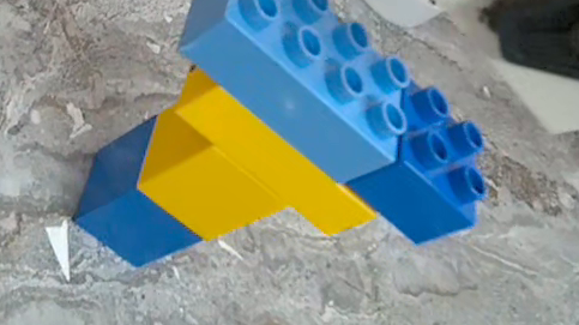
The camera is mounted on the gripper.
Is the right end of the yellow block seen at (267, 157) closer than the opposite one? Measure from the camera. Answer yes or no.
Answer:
No
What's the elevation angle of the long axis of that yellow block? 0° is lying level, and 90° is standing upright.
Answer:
3 degrees
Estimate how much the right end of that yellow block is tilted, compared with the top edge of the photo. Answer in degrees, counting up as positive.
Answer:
-40
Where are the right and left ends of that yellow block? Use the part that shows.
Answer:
(360, 234) and (180, 85)
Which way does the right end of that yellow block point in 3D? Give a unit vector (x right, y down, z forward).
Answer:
(0.71, 0.56, 0.43)
